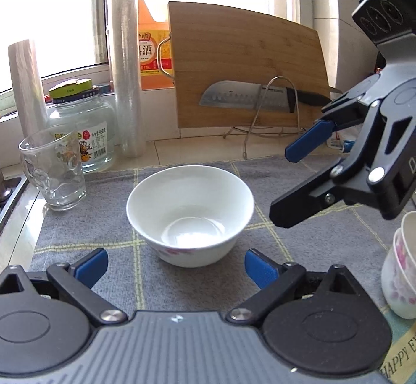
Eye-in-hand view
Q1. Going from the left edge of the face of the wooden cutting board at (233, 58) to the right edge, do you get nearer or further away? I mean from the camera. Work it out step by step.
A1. Normal (right, down, forward): (0.28, 0.20, -0.94)
Result: further away

